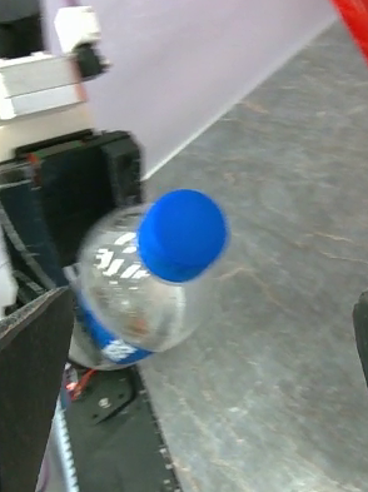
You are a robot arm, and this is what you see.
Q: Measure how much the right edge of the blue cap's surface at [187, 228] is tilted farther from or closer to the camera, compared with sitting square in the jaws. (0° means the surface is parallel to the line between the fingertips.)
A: 18° farther from the camera
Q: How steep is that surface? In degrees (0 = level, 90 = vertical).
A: 52°
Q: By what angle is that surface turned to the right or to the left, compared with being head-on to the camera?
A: 16° to the right
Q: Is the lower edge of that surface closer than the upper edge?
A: yes
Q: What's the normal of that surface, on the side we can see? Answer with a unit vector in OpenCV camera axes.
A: [0.25, -0.26, -0.93]
